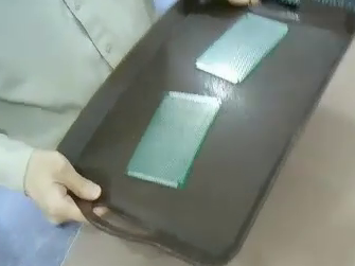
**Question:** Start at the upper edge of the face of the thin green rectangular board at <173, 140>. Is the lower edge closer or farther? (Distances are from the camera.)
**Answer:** Closer

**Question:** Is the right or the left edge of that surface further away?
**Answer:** The left edge

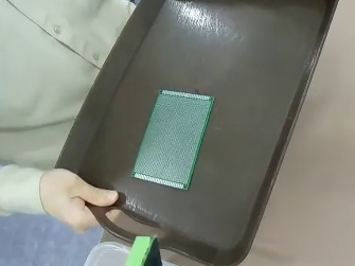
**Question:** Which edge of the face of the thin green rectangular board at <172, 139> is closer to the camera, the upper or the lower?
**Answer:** The lower edge

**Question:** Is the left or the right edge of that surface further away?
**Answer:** The left edge

